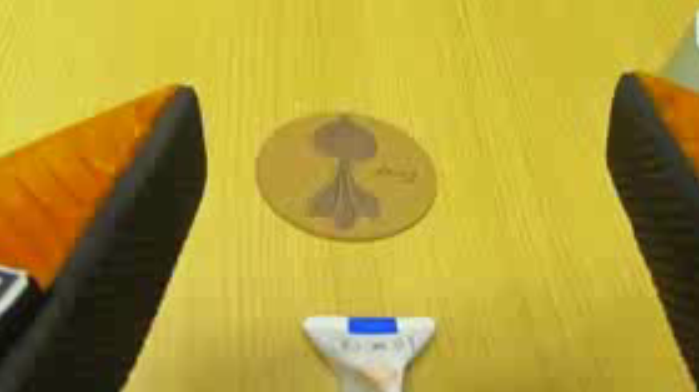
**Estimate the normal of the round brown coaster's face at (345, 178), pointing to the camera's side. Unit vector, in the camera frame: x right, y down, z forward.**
(0.14, -0.51, -0.85)

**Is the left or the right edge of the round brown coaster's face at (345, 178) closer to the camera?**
left

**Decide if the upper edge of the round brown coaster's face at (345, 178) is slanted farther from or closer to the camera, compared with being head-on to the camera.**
farther

